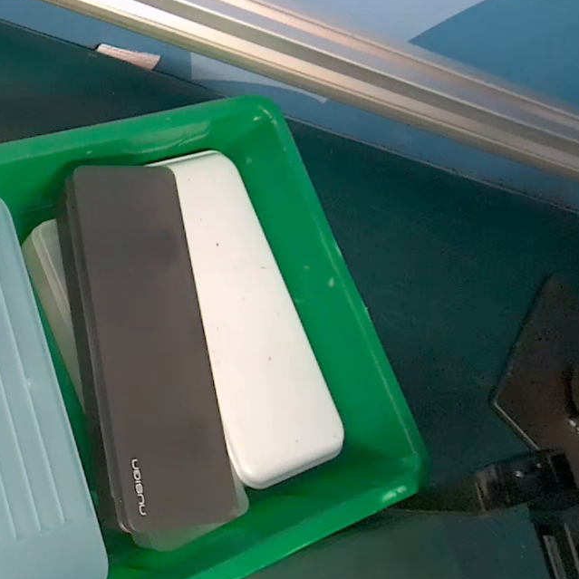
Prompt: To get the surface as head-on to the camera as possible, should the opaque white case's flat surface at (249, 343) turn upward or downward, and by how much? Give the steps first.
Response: Normal (right, down, forward): [0.71, -0.24, -0.67]
Result: turn it down by 14°

